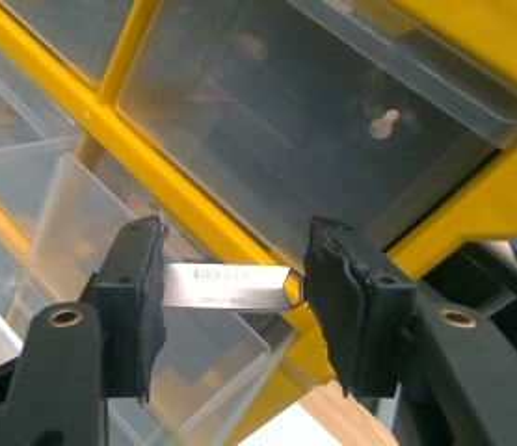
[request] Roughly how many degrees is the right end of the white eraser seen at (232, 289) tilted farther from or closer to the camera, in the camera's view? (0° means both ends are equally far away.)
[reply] 1 degree farther from the camera
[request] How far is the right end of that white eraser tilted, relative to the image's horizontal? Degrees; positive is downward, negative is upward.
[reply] 1
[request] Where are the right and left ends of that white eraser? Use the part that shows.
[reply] (302, 291) and (163, 287)
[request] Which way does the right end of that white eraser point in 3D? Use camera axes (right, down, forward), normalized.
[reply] x=1.00, y=0.01, z=0.07
